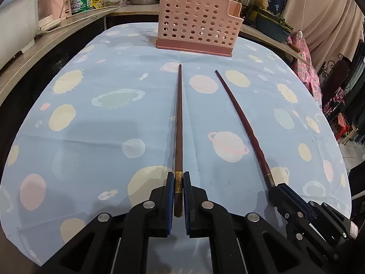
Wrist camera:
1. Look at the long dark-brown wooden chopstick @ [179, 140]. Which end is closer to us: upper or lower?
The lower end
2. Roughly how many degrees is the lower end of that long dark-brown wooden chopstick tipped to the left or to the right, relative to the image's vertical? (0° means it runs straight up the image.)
1° to the left
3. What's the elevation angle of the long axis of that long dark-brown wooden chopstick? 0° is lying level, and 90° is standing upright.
4°
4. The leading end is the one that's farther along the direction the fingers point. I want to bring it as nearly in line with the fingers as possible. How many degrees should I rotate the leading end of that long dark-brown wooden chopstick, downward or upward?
Turn it 37° downward
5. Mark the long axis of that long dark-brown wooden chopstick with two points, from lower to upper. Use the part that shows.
[177, 217] and [180, 64]
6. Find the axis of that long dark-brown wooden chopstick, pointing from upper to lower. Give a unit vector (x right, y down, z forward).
[0.00, 0.80, -0.61]
